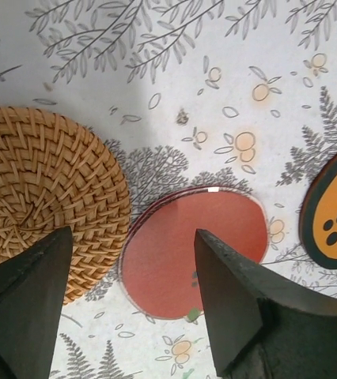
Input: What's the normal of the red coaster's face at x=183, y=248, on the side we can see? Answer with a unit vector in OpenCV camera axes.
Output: (0.36, 0.35, -0.87)
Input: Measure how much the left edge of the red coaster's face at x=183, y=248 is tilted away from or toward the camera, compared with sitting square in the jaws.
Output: 16 degrees toward the camera.
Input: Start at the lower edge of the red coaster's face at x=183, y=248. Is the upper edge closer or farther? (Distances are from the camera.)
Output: Closer.
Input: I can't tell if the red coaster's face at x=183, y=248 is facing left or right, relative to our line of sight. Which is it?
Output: Right.
